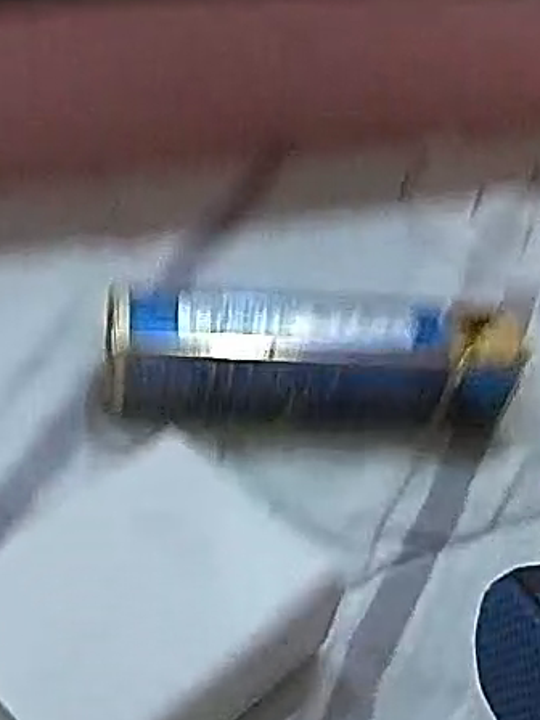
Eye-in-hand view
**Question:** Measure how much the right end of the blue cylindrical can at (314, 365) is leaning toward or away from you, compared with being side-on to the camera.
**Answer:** away by 13°

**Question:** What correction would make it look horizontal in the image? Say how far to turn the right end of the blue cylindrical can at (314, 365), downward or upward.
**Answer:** turn it up by 2°

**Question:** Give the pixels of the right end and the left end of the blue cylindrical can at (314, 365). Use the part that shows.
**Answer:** (524, 372) and (103, 355)

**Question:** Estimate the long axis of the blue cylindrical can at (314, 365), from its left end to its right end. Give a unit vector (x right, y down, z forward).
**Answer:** [0.98, 0.04, 0.17]

